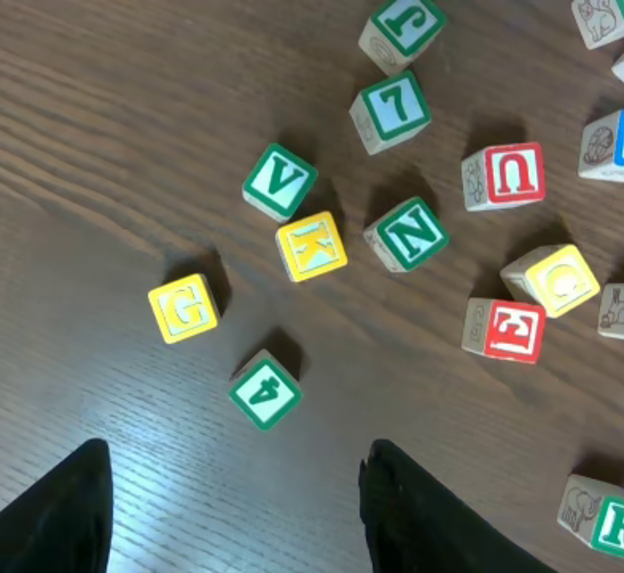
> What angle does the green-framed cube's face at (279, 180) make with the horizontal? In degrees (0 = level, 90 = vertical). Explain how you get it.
Normal (right, down, forward): x=0.12, y=0.02, z=-0.99
Up: x=0.12, y=0.02, z=-0.99
Result: 0 degrees
